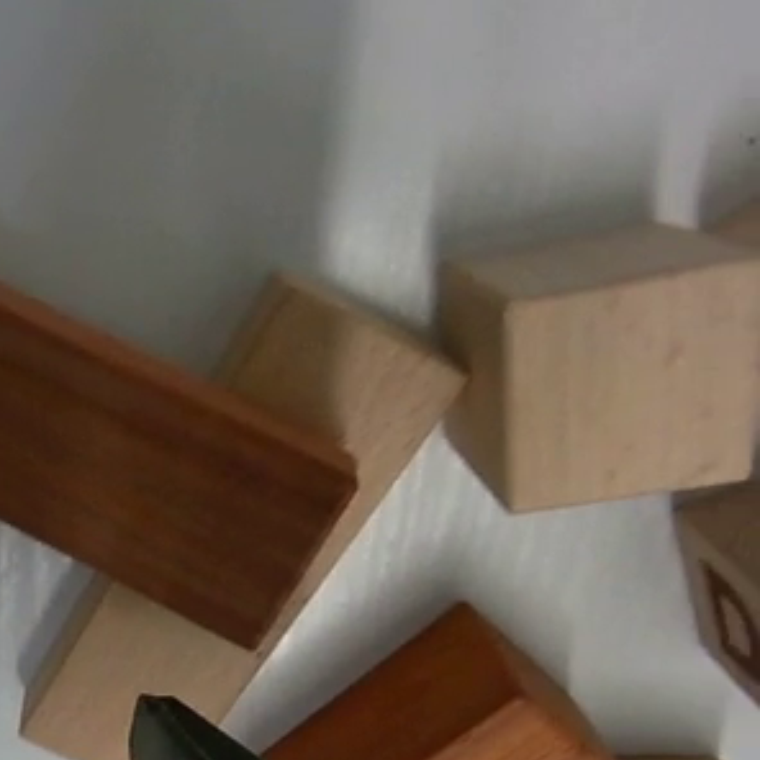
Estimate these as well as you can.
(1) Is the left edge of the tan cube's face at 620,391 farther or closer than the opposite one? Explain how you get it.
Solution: Normal (right, down, forward): (0.18, 0.22, -0.96)
Result: Closer.
